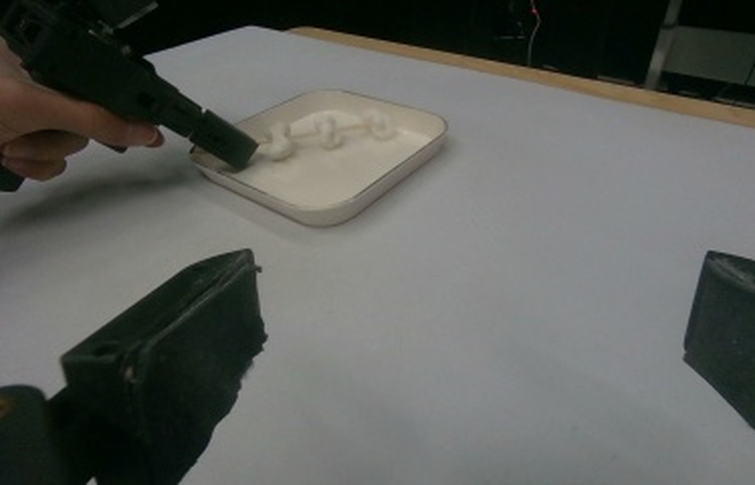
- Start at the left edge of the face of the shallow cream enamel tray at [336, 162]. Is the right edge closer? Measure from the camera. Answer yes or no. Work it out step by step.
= Normal (right, down, forward): x=-0.10, y=-0.77, z=-0.63
Result: Yes.
